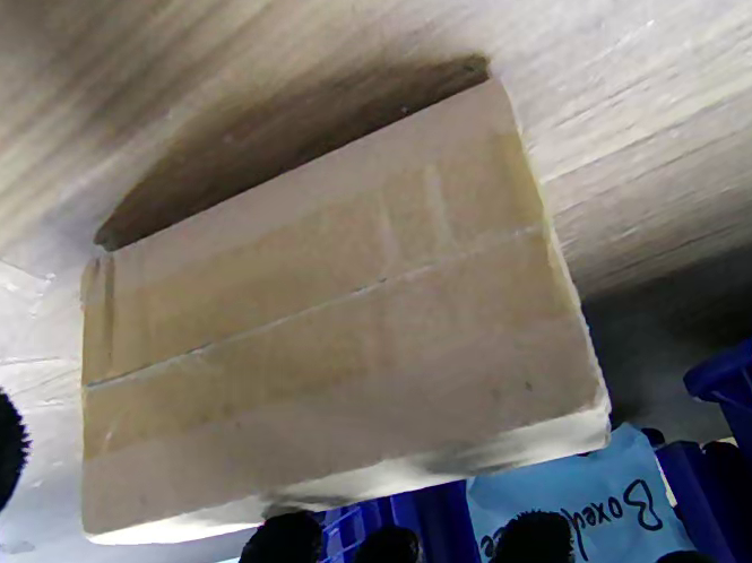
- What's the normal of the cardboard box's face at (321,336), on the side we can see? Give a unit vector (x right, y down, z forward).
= x=-0.34, y=-0.40, z=-0.85
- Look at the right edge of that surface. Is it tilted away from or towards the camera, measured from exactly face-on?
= towards the camera
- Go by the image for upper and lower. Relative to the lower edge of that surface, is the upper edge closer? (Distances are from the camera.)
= no
